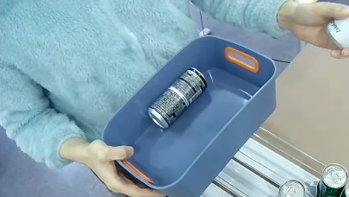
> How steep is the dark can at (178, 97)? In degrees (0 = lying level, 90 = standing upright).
2°
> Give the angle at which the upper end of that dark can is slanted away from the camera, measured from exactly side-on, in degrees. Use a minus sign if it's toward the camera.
19
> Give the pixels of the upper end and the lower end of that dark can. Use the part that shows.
(202, 73) and (154, 122)
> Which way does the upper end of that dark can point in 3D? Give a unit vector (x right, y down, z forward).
(0.67, -0.68, 0.31)
